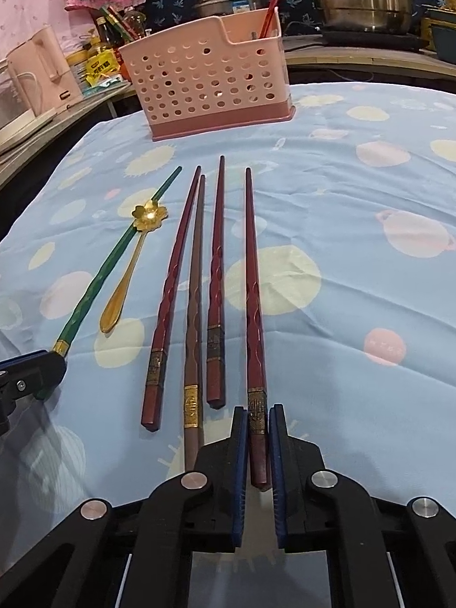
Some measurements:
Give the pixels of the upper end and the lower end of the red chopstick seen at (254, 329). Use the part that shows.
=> (248, 168) and (261, 490)
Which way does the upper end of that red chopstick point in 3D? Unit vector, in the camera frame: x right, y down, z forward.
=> [0.02, -0.74, 0.67]
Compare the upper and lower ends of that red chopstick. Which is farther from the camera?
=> upper
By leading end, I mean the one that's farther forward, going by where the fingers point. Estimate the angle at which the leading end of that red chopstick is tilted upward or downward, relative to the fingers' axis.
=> up by 39 deg
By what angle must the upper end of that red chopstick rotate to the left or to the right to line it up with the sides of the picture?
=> turn it right by 2 deg
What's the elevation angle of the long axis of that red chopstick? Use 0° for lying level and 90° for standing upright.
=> 3 deg
